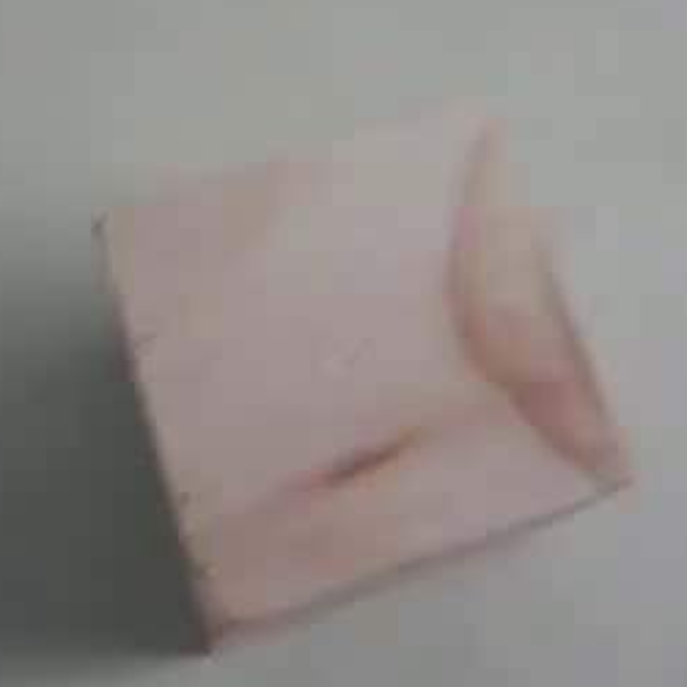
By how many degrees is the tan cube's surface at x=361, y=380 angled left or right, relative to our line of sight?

5° right.

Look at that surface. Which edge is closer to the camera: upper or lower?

The lower edge.

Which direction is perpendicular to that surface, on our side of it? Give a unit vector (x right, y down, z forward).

x=0.08, y=-0.24, z=-0.97

